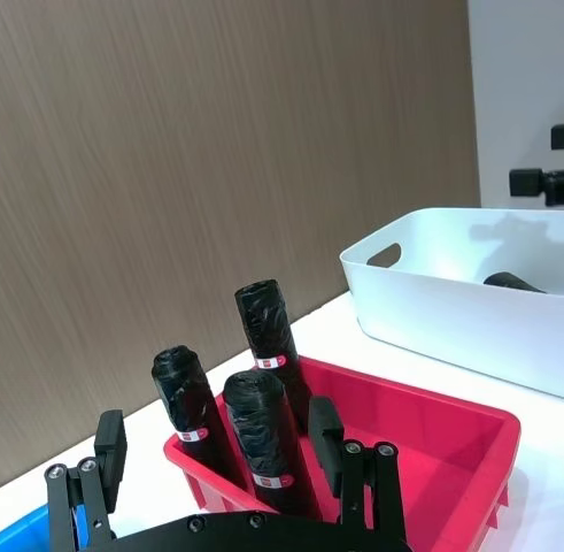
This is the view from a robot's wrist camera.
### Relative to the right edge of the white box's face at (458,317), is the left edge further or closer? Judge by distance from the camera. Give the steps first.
Normal (right, down, forward): [-0.71, 0.50, -0.50]
Result: further

